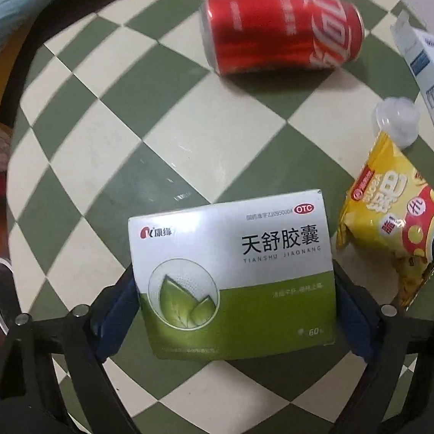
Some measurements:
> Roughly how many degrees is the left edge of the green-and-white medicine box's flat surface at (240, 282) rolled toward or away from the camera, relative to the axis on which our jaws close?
4° away
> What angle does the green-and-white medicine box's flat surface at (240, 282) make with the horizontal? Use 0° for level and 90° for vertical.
2°
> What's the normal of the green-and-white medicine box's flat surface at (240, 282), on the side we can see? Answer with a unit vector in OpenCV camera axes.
(-0.13, -0.07, -0.99)
